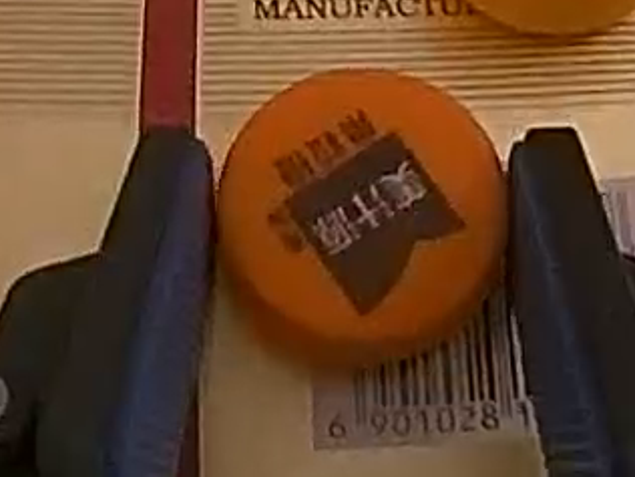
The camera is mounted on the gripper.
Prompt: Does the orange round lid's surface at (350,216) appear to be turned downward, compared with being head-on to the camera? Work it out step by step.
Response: Normal (right, down, forward): [0.02, -0.25, -0.97]
Result: no

